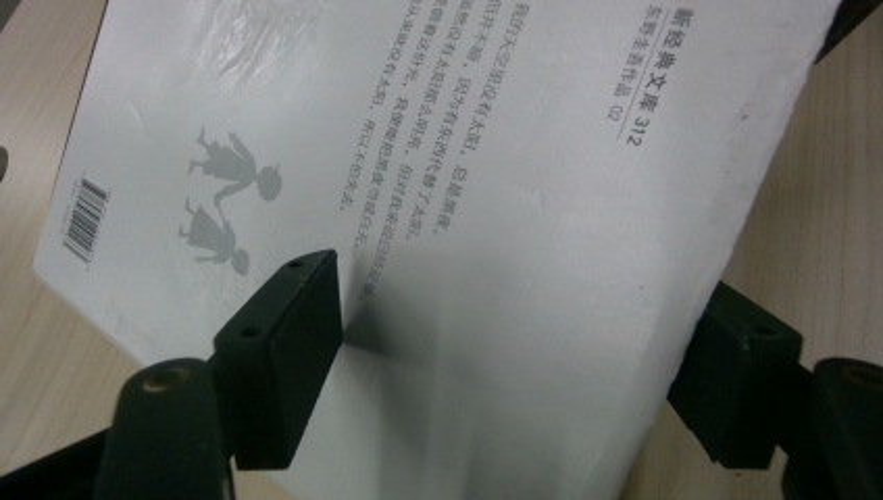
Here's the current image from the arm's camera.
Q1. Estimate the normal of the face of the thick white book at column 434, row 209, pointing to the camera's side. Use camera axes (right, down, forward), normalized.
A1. (-0.42, -0.08, -0.90)

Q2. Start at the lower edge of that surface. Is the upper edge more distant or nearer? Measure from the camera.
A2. More distant

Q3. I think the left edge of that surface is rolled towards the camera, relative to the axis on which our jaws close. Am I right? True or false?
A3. False

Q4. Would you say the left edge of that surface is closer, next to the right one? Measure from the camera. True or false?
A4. False

